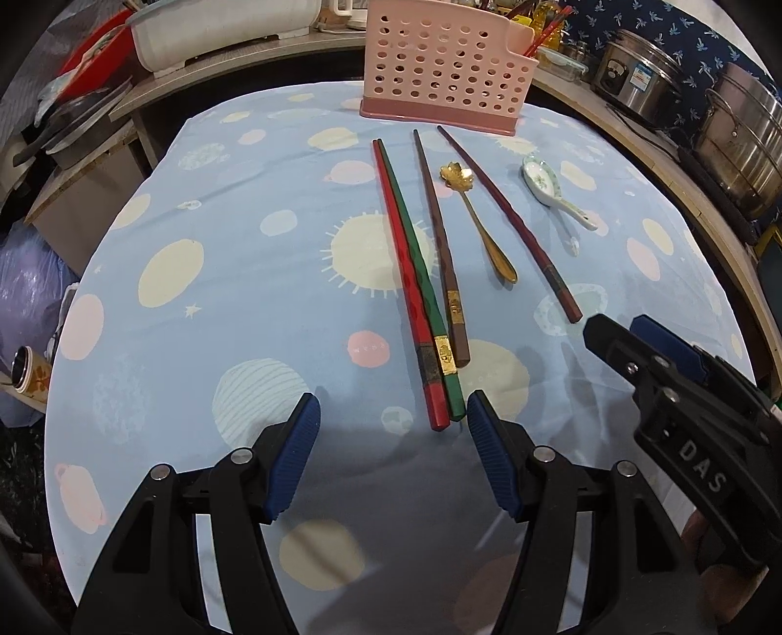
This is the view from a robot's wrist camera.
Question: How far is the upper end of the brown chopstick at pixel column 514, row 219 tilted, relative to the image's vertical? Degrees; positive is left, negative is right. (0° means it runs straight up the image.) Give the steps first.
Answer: Ends: upper column 437, row 126; lower column 578, row 321
Result: 36

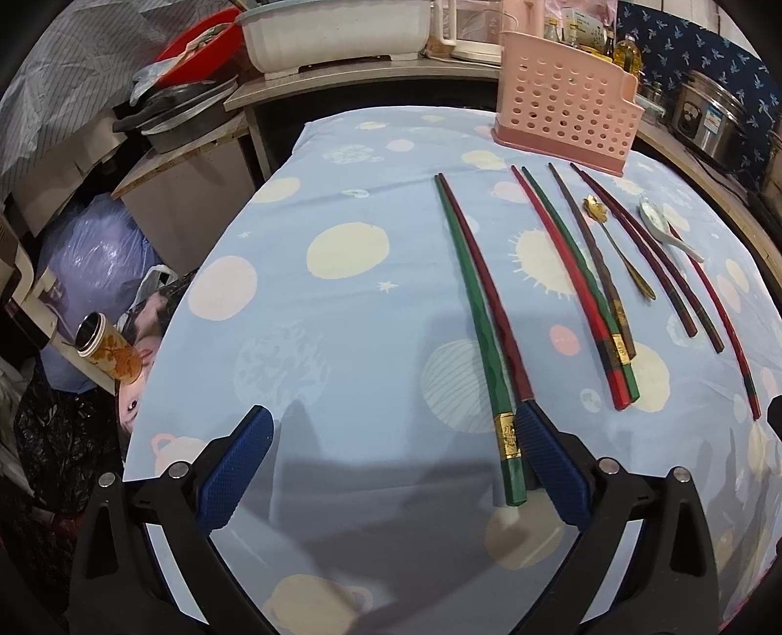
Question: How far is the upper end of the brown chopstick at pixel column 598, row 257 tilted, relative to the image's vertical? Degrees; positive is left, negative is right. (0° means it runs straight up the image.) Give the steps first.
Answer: Ends: upper column 548, row 163; lower column 631, row 358
Result: 23

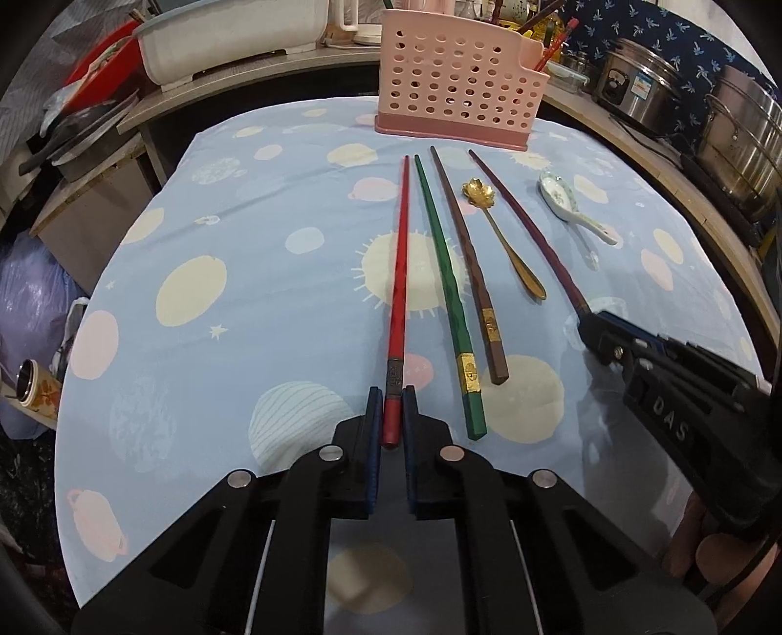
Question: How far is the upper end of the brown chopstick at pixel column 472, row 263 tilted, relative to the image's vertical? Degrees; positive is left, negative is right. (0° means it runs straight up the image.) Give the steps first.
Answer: Ends: upper column 432, row 146; lower column 502, row 383
Result: 16

